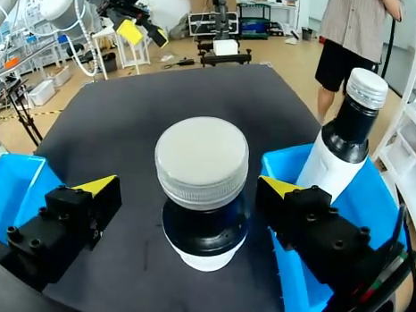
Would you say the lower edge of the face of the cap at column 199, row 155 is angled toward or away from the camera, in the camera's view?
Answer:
Toward
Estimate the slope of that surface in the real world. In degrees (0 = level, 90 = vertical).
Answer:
5°
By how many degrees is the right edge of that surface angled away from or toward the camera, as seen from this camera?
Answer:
Toward by 4°
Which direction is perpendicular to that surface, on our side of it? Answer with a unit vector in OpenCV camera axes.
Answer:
x=-0.03, y=-0.59, z=-0.81
